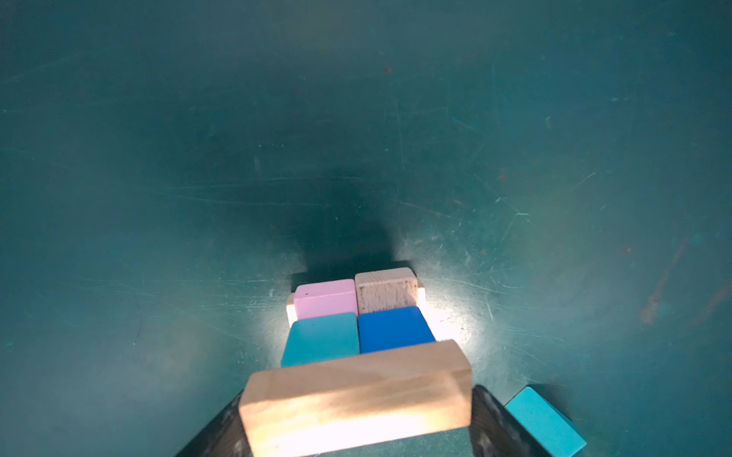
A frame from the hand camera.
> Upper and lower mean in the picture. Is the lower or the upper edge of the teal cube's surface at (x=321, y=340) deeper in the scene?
the upper edge
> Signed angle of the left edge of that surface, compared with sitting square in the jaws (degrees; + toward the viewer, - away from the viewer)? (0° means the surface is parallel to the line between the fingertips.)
-5
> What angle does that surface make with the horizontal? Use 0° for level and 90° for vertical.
84°
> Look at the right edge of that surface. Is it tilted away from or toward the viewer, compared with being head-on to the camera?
toward the viewer
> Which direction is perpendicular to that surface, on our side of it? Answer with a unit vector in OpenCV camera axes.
x=-0.09, y=-0.94, z=-0.33
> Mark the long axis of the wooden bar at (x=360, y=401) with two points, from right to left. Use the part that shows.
(x=473, y=377) and (x=238, y=426)
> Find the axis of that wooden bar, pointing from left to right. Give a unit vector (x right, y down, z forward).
x=0.98, y=-0.15, z=0.08
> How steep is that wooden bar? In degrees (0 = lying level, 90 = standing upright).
2°
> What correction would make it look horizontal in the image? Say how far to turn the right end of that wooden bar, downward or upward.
turn it downward by 12°
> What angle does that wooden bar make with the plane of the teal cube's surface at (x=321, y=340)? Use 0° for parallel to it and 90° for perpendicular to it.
2°
